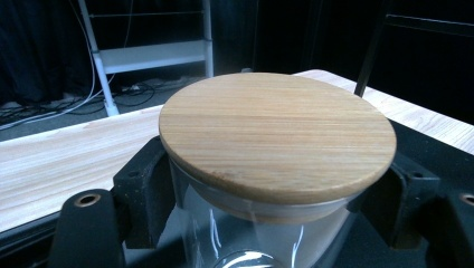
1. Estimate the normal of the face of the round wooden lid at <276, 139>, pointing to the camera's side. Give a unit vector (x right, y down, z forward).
(0.02, -0.82, -0.58)
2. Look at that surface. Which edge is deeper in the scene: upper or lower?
the upper edge
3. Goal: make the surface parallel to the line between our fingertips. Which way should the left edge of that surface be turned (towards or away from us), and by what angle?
turn it 1 degree away from us
